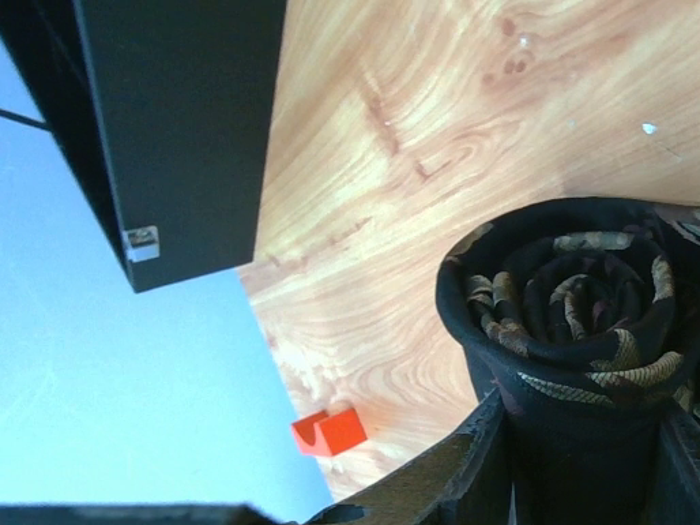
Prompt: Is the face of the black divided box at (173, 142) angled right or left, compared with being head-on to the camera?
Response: right

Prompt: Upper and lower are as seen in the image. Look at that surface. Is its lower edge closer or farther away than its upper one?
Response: farther away

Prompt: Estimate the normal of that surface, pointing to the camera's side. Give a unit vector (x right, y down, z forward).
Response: [0.47, 0.80, -0.37]

